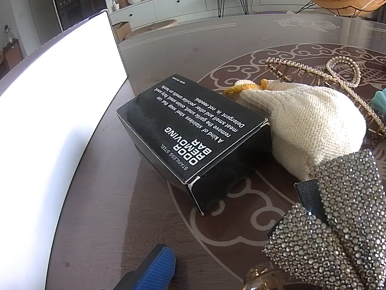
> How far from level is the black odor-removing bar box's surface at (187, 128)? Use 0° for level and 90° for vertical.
1 deg
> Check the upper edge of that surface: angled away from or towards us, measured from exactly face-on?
away from us
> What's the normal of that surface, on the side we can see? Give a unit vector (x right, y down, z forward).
[-0.27, -0.68, -0.68]
